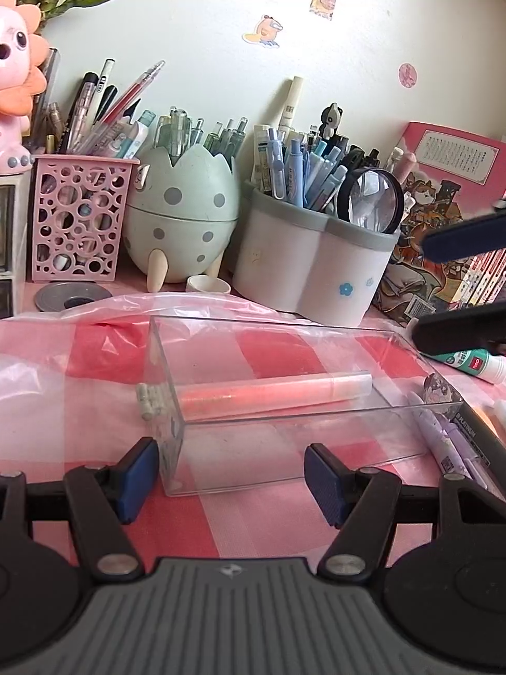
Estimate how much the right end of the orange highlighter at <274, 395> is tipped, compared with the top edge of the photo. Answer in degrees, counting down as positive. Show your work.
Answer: Ends: right <371, 382>; left <176, 406>
Result: -7
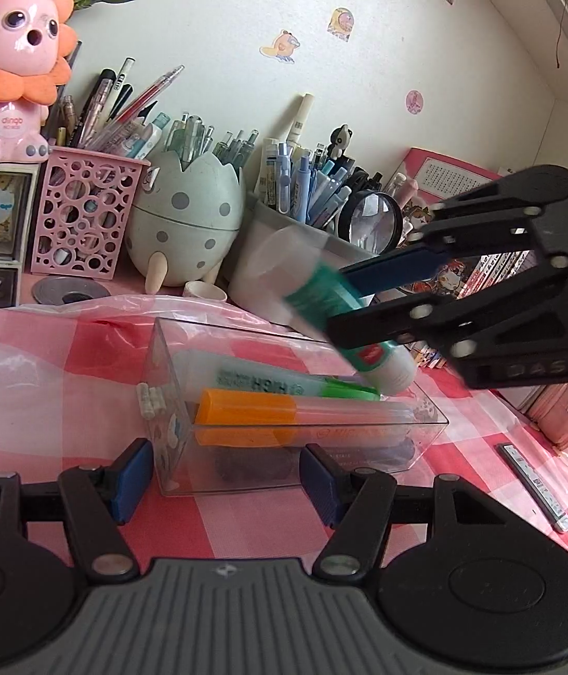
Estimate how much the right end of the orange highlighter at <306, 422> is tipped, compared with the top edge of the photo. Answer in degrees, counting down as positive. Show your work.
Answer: Ends: right <416, 426>; left <195, 415>
Result: 3
